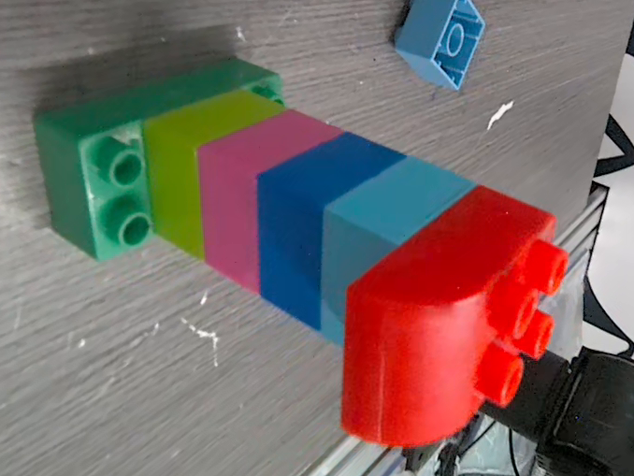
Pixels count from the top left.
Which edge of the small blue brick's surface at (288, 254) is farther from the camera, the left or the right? left
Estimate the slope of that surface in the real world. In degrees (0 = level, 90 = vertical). 90 degrees
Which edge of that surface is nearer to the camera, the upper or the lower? upper
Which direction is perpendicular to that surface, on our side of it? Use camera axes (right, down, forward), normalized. (-0.65, 0.40, -0.64)
